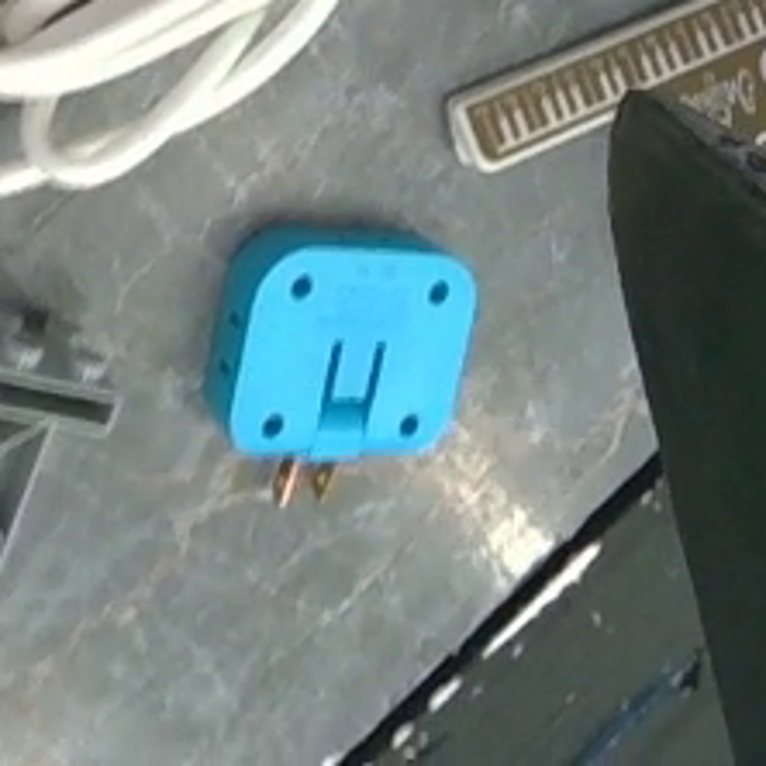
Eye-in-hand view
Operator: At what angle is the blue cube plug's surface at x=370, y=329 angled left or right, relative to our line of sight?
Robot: right by 31 degrees
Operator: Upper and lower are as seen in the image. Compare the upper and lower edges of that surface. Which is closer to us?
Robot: upper
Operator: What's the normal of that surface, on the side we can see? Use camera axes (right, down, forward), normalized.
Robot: [0.48, 0.42, -0.77]
